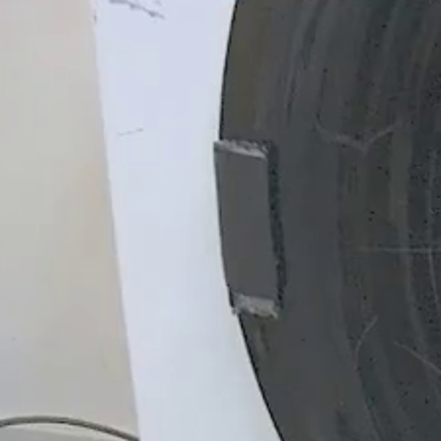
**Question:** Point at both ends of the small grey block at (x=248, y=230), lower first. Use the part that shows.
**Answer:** (x=256, y=318) and (x=241, y=138)

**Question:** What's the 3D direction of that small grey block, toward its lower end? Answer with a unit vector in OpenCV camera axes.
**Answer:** [0.04, 0.98, 0.21]

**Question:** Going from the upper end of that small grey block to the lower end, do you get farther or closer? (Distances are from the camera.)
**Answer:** farther

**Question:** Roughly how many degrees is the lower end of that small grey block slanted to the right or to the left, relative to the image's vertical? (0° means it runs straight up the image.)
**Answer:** 5 deg to the right

